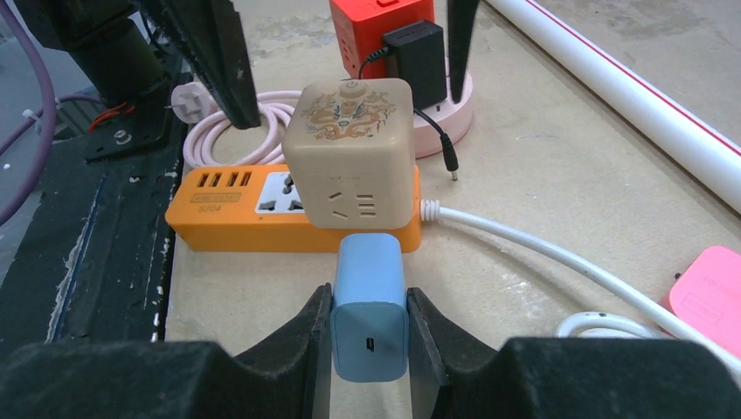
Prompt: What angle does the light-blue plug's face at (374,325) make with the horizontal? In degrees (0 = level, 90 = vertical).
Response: 68 degrees

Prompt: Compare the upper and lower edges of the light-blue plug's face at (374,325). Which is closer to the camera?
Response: Upper

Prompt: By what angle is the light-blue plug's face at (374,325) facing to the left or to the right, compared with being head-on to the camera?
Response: 0 degrees

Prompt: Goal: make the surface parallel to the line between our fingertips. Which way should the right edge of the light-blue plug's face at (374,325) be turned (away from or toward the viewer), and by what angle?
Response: Turn it toward the viewer by 1 degree

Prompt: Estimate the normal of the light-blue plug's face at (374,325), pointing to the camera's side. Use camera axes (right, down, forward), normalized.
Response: (0.00, 0.47, -0.88)

